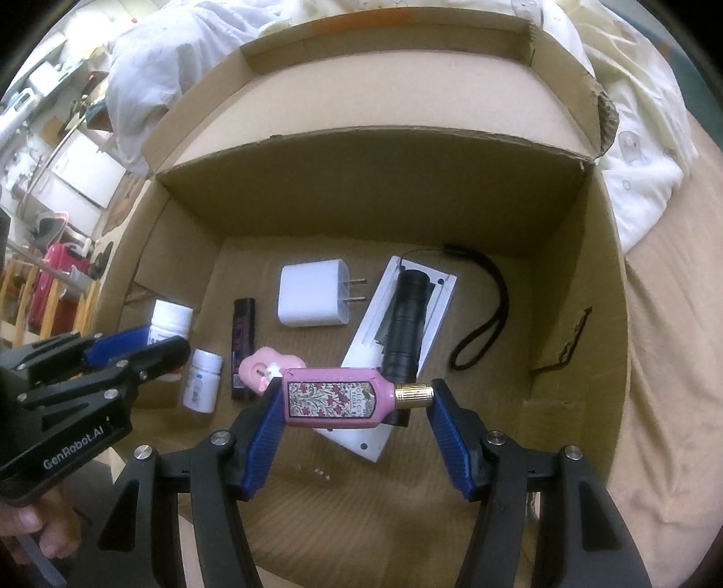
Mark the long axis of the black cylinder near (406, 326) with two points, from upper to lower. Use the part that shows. (414, 269) and (396, 383)
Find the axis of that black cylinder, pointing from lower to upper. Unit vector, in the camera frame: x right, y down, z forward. [0.21, -0.87, 0.44]
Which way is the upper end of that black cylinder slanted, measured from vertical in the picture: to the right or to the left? Right.
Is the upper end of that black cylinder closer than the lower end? No.
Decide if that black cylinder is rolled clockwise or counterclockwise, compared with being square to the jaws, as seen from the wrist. CW.
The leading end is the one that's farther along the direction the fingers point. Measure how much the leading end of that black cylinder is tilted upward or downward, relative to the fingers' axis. 52 deg up.
